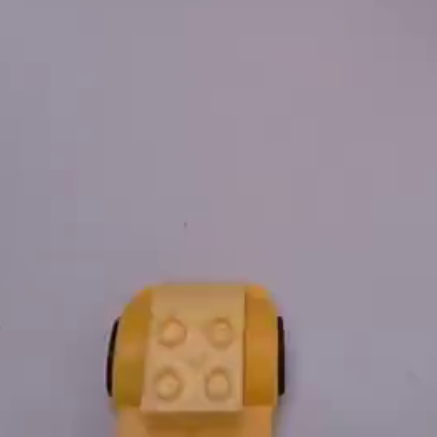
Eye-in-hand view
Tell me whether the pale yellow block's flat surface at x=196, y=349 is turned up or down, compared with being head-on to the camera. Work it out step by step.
Normal (right, down, forward): x=0.02, y=-0.45, z=-0.89
Result: Up.
